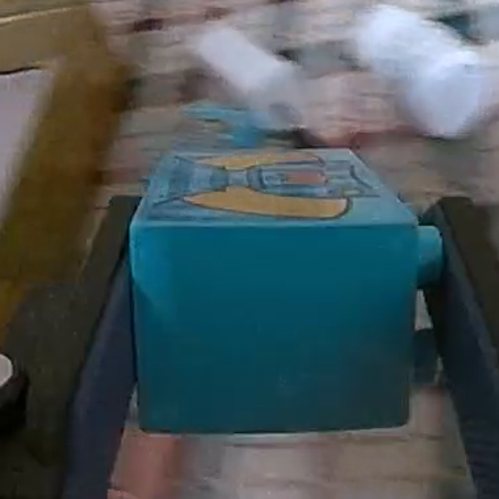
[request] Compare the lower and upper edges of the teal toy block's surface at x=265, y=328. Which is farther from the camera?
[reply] lower
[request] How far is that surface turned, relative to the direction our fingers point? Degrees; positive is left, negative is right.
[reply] -1
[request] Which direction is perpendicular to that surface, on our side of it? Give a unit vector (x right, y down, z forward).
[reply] x=-0.02, y=0.33, z=-0.94
